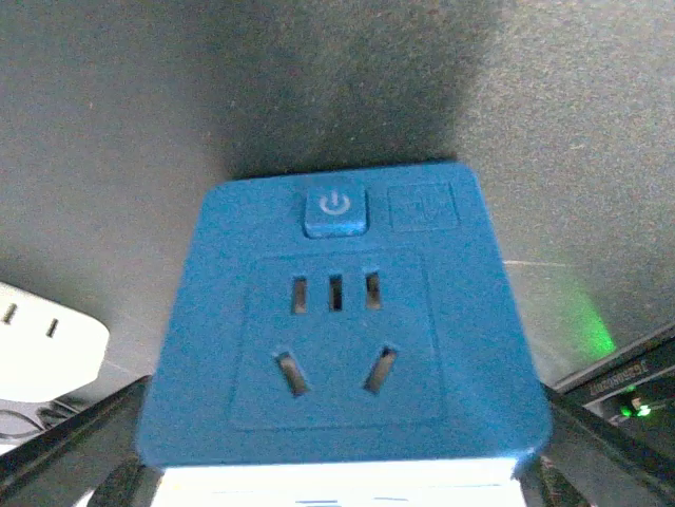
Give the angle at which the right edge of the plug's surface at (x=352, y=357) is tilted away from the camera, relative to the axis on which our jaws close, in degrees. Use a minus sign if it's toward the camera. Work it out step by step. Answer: Normal (right, down, forward): [-0.09, -0.55, -0.83]
Line between the fingertips: [1.00, 0.00, -0.02]
Result: -4
